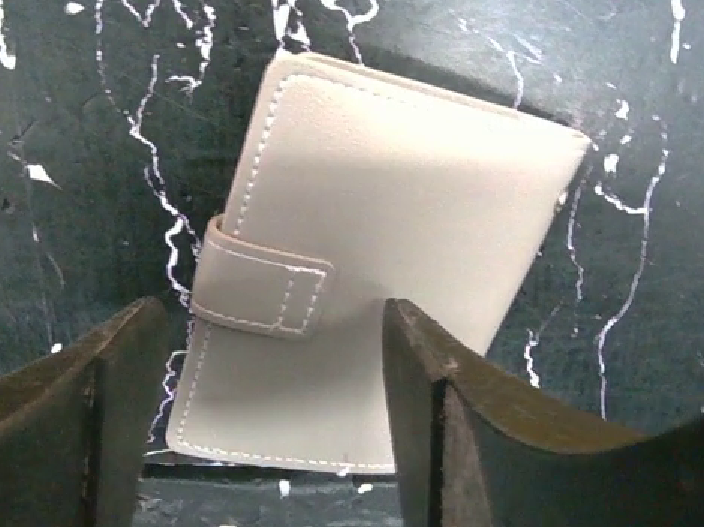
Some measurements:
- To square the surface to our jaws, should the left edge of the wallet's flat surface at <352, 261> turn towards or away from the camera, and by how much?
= turn it 4° away from the camera
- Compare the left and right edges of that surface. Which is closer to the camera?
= the left edge
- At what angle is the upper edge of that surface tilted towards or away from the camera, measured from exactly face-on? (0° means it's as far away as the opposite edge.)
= 27° towards the camera
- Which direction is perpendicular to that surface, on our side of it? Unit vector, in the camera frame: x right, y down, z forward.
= (0.15, 0.45, -0.88)
